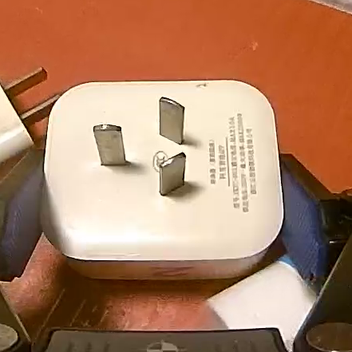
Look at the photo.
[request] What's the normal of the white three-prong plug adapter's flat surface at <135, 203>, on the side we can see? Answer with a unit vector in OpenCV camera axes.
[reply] (-0.03, -0.37, -0.93)
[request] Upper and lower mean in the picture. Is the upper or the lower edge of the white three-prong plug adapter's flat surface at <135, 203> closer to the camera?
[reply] lower
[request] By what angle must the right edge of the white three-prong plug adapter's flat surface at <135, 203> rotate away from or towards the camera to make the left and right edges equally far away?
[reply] turn it away from the camera by 6 degrees
